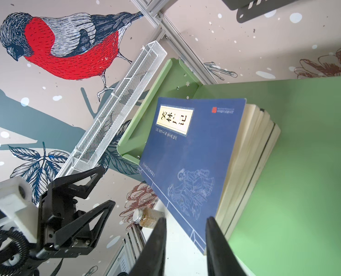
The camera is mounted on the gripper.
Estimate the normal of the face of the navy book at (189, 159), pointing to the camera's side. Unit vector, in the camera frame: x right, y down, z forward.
(-0.84, -0.22, -0.50)

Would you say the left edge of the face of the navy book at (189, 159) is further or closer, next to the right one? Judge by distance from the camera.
further

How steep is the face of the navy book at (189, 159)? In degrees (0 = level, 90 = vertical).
15°

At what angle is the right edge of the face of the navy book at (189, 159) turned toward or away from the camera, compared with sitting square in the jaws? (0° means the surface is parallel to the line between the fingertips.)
toward by 52°

